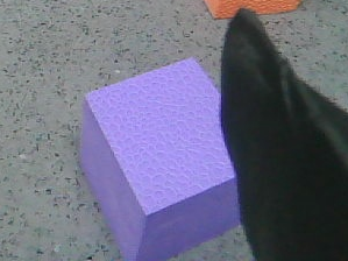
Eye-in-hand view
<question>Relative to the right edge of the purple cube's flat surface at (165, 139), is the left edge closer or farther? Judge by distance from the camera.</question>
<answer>closer</answer>
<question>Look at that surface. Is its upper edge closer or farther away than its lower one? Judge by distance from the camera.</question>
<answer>farther away</answer>
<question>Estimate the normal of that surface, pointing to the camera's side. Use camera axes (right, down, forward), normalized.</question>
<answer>[0.16, -0.54, -0.83]</answer>
